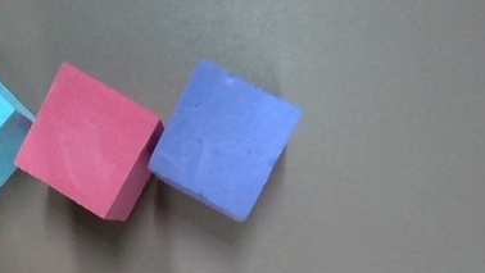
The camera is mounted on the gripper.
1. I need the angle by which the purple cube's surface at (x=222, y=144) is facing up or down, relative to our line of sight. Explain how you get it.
Normal (right, down, forward): (0.04, -0.18, -0.98)
Result: up by 10 deg
